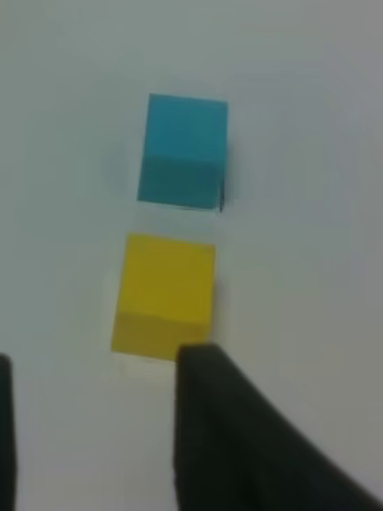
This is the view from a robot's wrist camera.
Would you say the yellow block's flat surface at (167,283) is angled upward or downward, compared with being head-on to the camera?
Up.
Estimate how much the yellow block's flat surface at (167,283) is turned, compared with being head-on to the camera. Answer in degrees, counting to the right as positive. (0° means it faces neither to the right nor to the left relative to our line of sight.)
7
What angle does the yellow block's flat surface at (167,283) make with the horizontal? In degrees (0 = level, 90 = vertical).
3°.
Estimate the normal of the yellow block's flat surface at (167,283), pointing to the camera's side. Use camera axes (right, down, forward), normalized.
x=0.13, y=-0.52, z=-0.84
